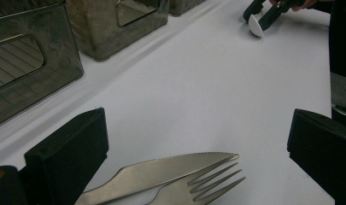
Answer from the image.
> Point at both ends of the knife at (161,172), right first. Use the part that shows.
(235,149) and (75,199)
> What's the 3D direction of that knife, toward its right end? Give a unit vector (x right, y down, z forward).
[0.95, -0.18, 0.27]
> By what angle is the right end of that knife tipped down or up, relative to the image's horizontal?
17° up
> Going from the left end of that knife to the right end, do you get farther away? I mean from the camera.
Yes
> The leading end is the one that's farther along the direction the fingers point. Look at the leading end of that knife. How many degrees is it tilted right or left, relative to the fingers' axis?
69° right
